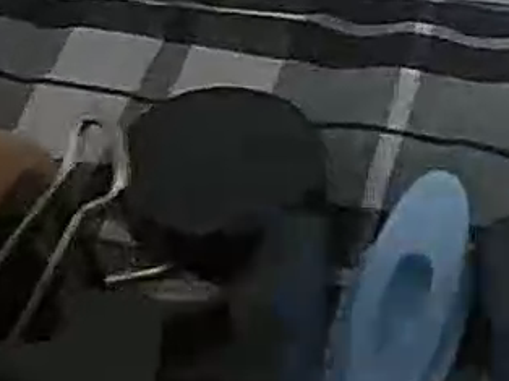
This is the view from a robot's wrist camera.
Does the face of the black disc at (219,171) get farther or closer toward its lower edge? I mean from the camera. Closer
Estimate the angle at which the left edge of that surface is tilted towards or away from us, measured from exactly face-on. 7 degrees away
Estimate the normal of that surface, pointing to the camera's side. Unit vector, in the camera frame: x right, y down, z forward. [-0.07, -0.73, -0.68]
